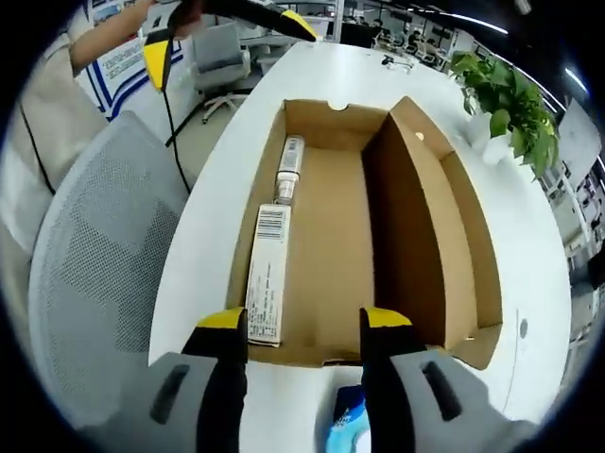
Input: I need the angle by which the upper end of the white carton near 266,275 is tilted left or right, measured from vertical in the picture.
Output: right by 6 degrees
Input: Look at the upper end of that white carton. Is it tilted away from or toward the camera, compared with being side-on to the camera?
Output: away from the camera
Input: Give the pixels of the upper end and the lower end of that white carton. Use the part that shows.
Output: 275,204 and 260,345
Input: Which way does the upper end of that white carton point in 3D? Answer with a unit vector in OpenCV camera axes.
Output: x=0.05, y=-0.88, z=0.48
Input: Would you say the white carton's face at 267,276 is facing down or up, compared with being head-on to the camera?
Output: up
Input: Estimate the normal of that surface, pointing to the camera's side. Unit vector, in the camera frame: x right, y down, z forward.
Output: x=0.05, y=-0.48, z=-0.88
